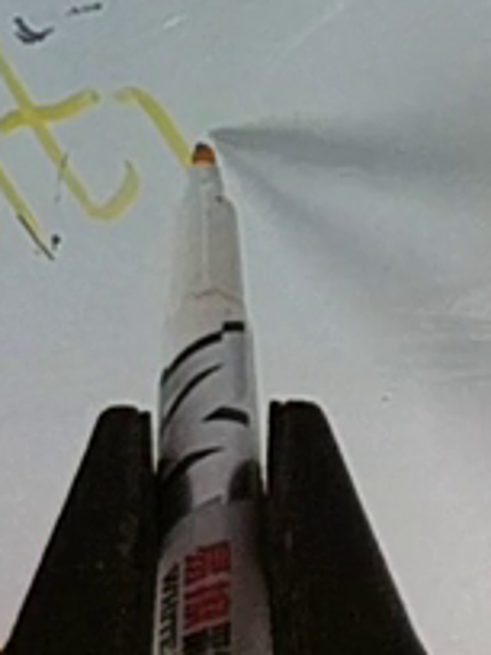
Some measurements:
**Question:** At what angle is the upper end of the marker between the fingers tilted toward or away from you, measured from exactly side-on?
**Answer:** 59 deg away

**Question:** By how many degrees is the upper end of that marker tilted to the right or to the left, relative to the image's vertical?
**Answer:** 0 deg

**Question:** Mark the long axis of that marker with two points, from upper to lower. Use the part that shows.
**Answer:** (209, 146) and (211, 654)

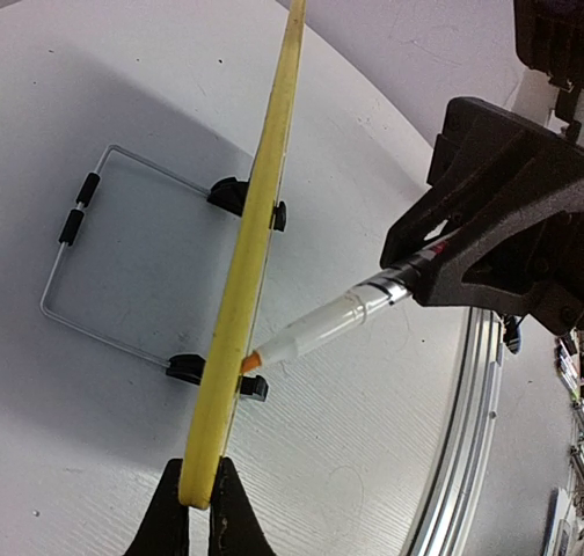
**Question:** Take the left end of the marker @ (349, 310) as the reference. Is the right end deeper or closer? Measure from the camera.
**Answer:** deeper

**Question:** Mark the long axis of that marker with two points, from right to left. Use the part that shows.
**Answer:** (452, 240) and (242, 373)

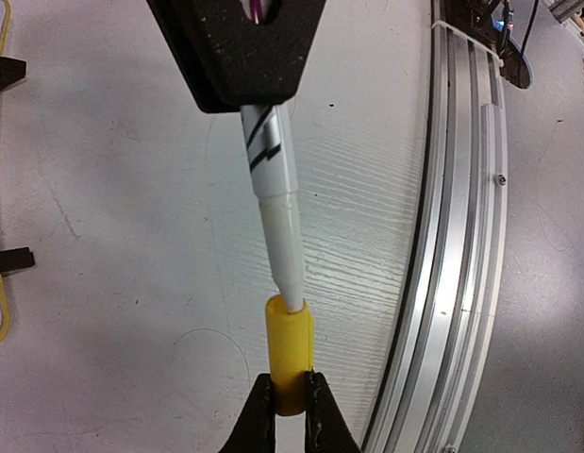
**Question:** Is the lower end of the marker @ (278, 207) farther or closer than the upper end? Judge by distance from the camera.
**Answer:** farther

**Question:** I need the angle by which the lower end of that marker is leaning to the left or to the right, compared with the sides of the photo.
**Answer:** 9 deg right

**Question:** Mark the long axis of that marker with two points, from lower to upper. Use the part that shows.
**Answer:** (295, 312) and (261, 103)

